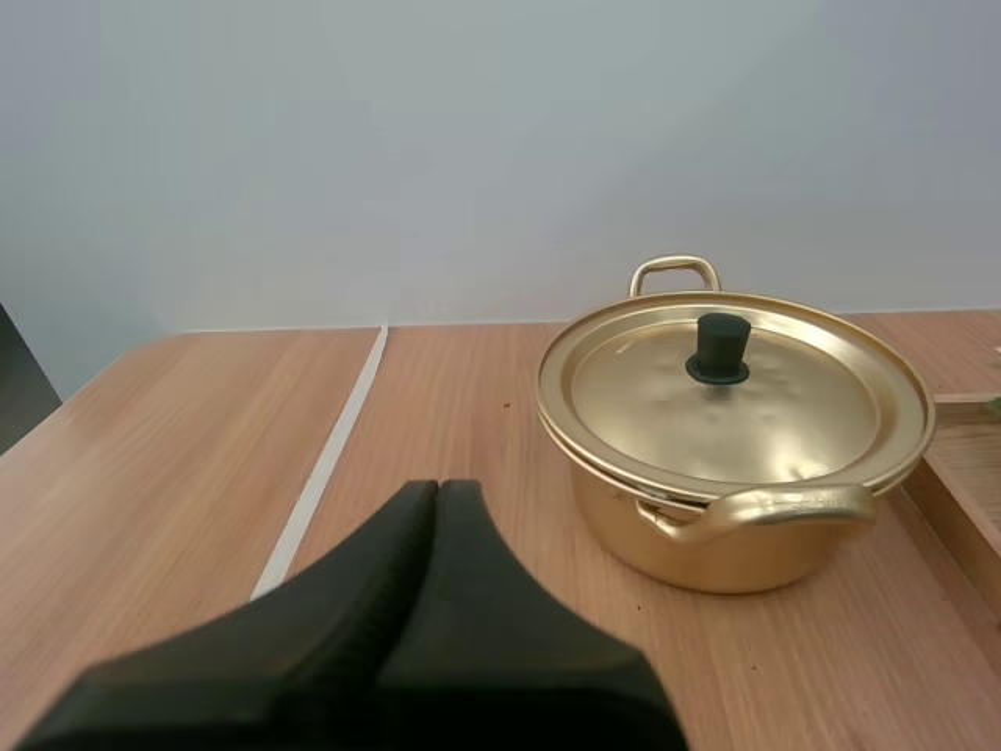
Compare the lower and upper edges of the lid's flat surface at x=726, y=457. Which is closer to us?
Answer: Lower.
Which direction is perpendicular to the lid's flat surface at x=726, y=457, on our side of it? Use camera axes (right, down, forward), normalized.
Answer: [-0.10, -0.85, -0.52]
